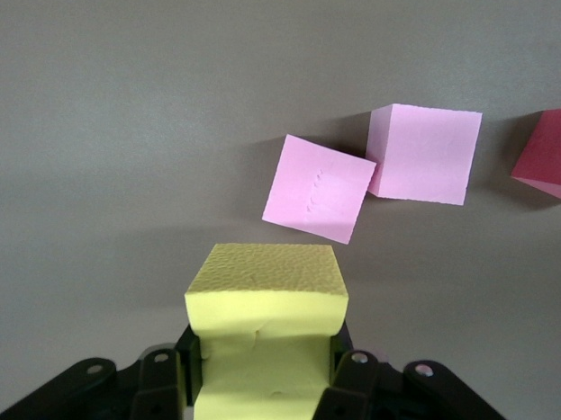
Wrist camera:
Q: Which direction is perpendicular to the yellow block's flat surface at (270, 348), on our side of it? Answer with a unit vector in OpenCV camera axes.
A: (-0.01, 0.19, -0.98)
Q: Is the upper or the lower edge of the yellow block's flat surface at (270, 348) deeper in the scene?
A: Lower.
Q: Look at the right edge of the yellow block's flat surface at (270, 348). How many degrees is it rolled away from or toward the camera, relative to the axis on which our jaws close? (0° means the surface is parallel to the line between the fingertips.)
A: 1° away.
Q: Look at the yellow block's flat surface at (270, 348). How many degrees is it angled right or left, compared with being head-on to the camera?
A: 2° left.
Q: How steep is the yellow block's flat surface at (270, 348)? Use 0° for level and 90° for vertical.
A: 1°.
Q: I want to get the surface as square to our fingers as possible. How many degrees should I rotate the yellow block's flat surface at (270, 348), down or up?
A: Turn it 6° up.
